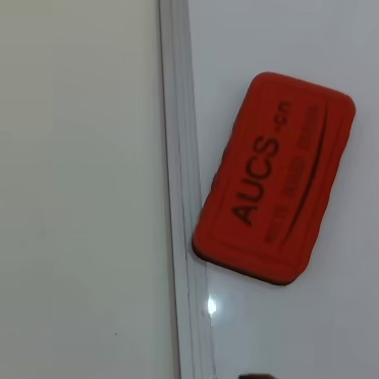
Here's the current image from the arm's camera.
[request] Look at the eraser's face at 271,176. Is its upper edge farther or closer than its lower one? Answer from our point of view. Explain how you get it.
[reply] Normal (right, down, forward): x=0.10, y=-0.35, z=-0.93
Result: Farther.
